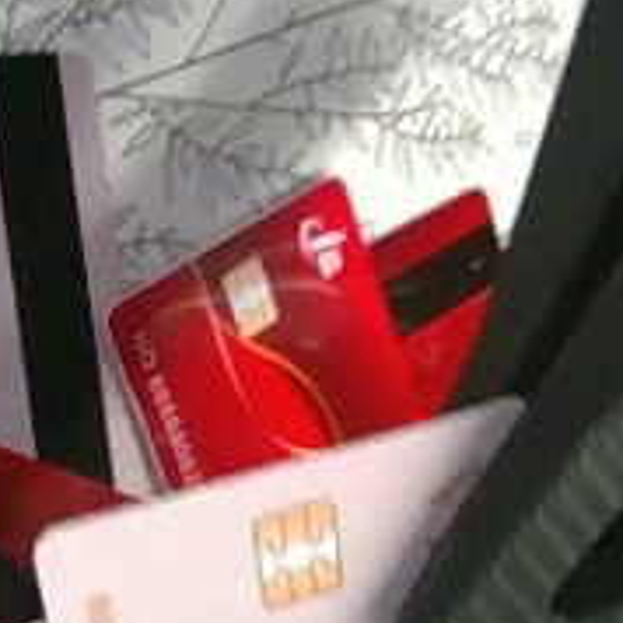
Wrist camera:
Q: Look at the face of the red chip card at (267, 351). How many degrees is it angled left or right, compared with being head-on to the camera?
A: 41 degrees right
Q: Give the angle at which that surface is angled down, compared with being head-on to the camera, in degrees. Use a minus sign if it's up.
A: -1
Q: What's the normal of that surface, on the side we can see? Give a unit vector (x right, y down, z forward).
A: [0.68, -0.03, -0.73]
